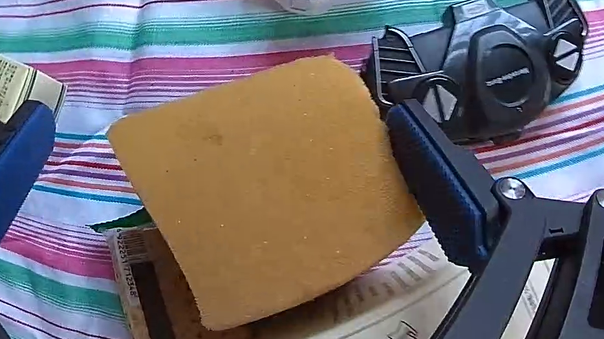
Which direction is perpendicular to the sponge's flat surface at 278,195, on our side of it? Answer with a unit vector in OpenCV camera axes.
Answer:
(0.10, -0.24, -0.96)
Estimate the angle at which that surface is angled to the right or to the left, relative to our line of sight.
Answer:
3 degrees right.
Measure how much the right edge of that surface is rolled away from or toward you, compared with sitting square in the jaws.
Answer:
5 degrees toward.
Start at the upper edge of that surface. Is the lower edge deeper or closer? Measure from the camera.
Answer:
Closer.
